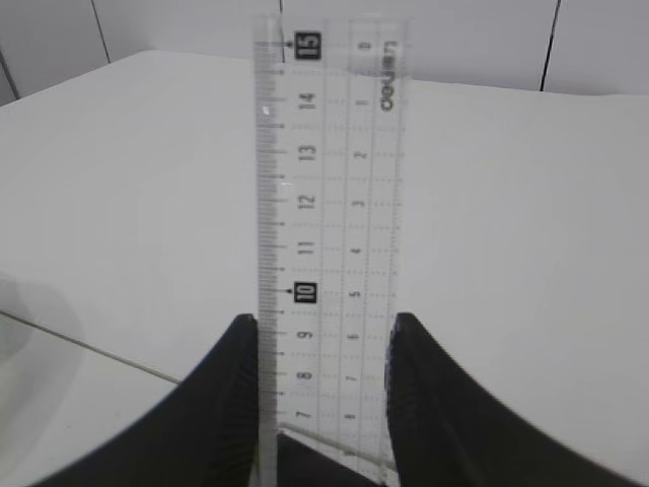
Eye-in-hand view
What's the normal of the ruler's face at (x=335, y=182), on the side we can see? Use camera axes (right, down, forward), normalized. (0.01, 0.23, -0.97)
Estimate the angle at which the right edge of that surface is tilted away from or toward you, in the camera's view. 2 deg away from me
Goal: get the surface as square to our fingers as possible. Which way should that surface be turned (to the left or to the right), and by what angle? turn it 1 deg to the right
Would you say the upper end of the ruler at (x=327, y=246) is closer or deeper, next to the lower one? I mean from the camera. closer
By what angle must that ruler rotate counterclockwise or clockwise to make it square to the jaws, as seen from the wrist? 0 deg
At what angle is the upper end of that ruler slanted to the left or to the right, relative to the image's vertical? 0 deg
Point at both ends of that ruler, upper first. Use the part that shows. (x=328, y=17) and (x=325, y=486)
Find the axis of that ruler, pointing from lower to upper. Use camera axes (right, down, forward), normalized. (0.01, -0.97, -0.26)
